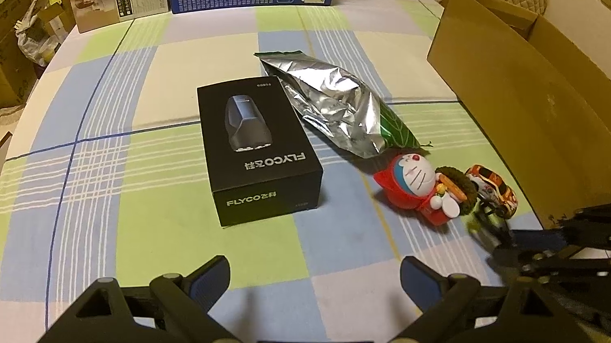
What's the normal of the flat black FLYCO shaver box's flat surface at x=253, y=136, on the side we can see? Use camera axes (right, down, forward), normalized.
[0.11, -0.63, -0.77]
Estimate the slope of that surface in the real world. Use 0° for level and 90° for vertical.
3°
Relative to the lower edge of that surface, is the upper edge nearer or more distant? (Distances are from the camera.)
more distant
